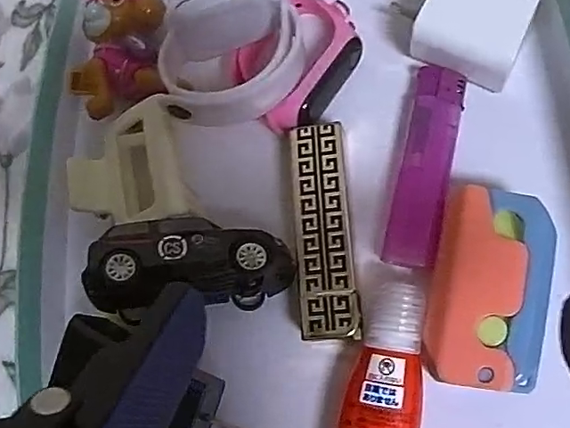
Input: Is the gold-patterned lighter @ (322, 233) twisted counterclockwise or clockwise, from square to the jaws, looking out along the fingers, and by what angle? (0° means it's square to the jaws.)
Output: 8° counterclockwise
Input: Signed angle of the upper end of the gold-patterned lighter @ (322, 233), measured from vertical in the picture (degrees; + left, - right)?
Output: 5
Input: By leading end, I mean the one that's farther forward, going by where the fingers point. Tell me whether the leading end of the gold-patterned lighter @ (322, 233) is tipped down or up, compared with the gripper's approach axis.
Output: Up
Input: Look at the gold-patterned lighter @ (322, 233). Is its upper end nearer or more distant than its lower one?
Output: More distant
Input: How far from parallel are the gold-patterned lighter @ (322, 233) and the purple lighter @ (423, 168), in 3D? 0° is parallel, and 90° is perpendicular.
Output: 18°
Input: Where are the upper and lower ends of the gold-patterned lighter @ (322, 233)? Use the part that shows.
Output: (313, 124) and (332, 342)
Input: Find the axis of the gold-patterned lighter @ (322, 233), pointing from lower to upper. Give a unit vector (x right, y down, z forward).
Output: (-0.06, -0.96, 0.27)
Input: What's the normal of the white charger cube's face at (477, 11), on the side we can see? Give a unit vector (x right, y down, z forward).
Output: (-0.23, -0.21, -0.95)
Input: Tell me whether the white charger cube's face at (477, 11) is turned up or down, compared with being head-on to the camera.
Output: Up
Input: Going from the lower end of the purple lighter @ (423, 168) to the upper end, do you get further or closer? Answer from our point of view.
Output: Further
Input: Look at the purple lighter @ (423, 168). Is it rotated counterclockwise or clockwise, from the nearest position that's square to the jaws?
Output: Clockwise
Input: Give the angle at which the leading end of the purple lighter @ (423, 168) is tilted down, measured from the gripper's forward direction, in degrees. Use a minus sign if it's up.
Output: -55
